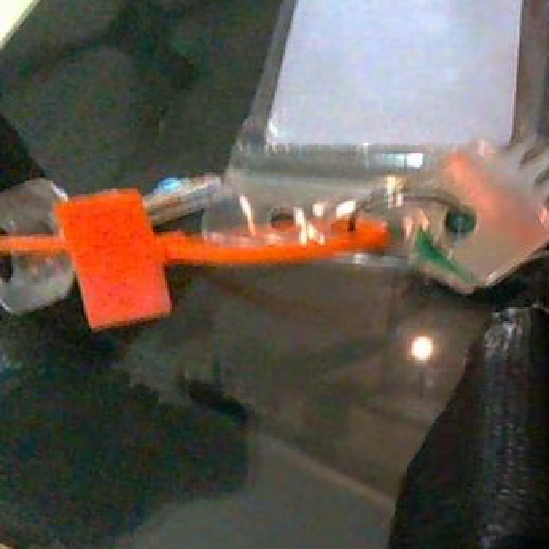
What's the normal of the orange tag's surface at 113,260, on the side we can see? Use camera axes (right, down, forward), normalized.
x=-0.11, y=0.05, z=-0.99

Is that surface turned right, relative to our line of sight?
no

